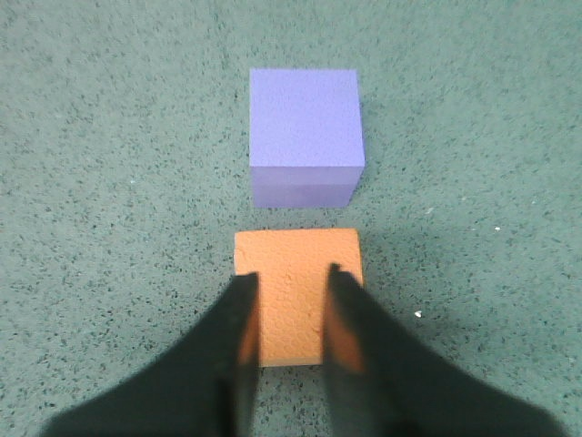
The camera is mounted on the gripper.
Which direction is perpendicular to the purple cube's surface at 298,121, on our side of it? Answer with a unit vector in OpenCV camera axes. (0.03, -0.32, -0.95)
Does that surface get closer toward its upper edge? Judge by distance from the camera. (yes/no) no
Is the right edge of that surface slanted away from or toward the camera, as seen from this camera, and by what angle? 3 degrees away
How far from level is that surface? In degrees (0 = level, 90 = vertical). 1 degree
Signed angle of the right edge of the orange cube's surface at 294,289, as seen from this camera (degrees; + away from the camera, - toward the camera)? 2
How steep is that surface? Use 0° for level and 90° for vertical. 1 degree
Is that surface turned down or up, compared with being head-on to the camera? up
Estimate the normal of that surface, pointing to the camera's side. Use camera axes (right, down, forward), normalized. (0.03, -0.36, -0.93)
